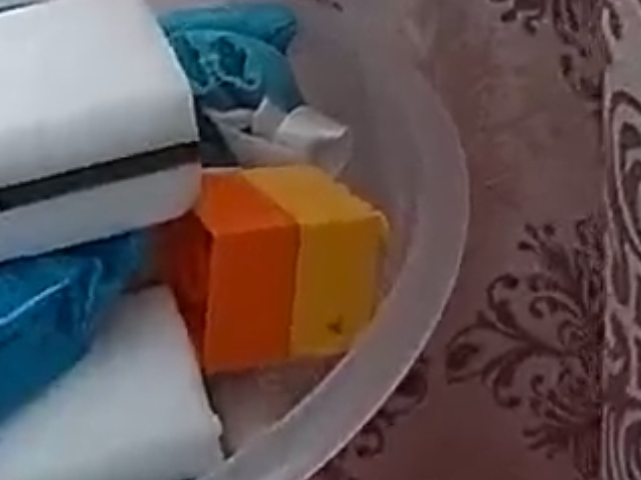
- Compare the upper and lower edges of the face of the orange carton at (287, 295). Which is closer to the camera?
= upper
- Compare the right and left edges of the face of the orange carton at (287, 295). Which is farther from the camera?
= right
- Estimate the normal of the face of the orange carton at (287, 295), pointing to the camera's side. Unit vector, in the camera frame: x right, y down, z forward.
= x=0.36, y=0.32, z=-0.88
